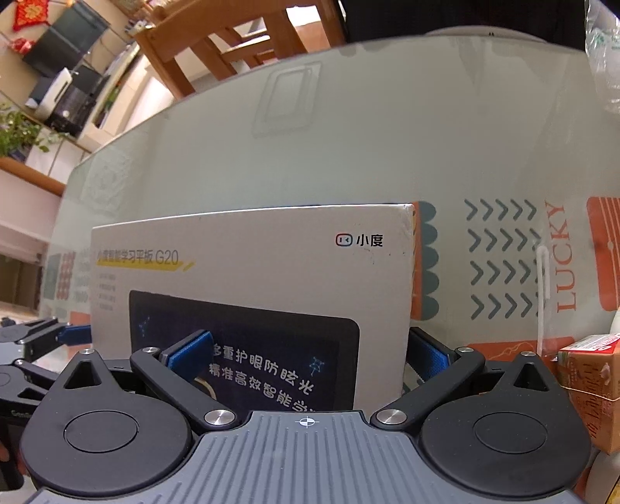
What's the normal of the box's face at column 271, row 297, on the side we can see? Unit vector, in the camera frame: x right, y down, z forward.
x=-0.32, y=-0.15, z=-0.94
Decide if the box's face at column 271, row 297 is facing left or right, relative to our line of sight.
left
